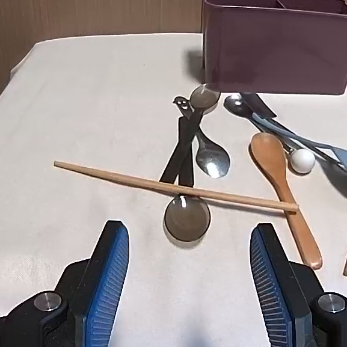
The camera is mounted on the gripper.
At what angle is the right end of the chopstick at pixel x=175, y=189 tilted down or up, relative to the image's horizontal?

down by 10°

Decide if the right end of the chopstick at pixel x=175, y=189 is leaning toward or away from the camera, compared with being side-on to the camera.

toward

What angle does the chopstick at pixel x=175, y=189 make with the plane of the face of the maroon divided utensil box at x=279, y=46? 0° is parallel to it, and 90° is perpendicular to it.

13°

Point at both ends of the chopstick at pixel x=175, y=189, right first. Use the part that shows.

x=299, y=209 and x=53, y=164

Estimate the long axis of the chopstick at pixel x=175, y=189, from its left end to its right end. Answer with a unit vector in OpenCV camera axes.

x=0.96, y=0.16, z=-0.25

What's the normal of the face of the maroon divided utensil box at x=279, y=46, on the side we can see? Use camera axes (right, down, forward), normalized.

x=-0.06, y=0.67, z=-0.74

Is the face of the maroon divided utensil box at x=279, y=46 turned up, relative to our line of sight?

nope

